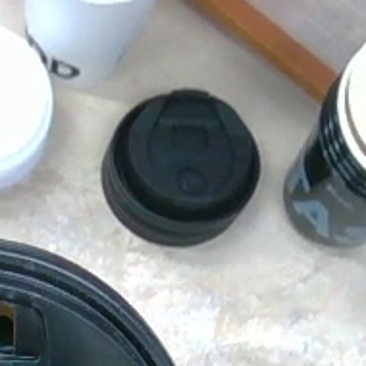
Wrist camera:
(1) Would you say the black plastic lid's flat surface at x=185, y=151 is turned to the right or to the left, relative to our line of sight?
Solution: Right
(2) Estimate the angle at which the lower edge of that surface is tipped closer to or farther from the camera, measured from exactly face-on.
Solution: 29 deg closer
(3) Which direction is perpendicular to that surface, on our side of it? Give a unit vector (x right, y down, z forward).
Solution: x=0.27, y=-0.44, z=-0.86
